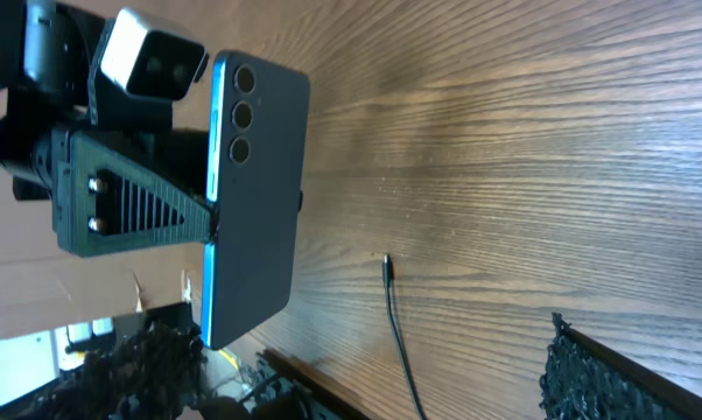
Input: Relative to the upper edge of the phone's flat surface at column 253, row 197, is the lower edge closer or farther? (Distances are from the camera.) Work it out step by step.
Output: Normal (right, down, forward): x=0.89, y=0.21, z=-0.41
Result: farther
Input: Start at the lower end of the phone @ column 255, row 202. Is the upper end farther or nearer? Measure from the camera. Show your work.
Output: Ends: upper column 269, row 57; lower column 241, row 347
Axis, lower to upper (right, down, forward): x=0.14, y=-0.97, z=-0.20
Result: nearer
